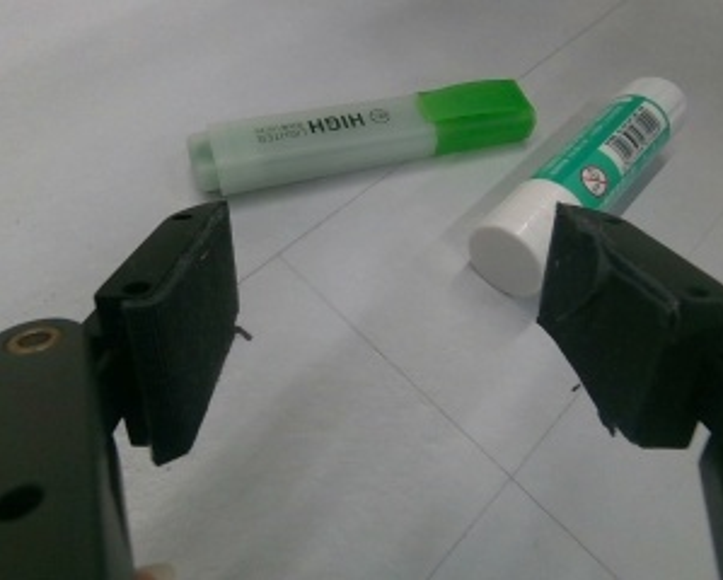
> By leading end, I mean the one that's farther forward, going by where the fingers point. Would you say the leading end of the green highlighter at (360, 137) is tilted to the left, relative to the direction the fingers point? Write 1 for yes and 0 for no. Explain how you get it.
Ends: right (534, 105); left (192, 169)
Axis, left to right (right, down, forward): x=0.94, y=-0.24, z=0.22
Fingers: x=-0.01, y=-0.30, z=0.95
Result: 0
